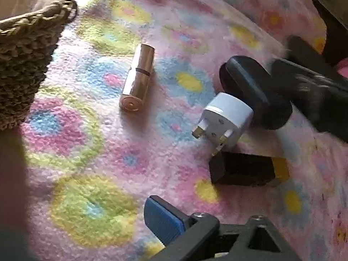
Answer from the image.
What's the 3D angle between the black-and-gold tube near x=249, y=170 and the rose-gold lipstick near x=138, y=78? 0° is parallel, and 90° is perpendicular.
76 deg

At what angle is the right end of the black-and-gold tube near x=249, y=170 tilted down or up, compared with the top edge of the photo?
6 deg down

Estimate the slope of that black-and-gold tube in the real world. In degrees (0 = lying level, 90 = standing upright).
2 deg

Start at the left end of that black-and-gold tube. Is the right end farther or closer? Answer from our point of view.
farther

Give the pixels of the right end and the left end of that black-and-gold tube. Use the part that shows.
x=289, y=174 and x=208, y=166

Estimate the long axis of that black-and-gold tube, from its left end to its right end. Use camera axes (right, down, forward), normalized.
x=0.90, y=0.13, z=0.42

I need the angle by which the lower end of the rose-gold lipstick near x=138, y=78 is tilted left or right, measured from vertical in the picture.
14 deg left

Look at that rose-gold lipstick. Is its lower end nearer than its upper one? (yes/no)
yes

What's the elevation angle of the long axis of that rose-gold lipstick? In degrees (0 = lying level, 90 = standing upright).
4 deg

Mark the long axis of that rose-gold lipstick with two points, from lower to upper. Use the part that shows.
x=129, y=112 and x=146, y=44

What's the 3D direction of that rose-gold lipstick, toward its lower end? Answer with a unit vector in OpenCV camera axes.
x=-0.14, y=0.82, z=-0.56

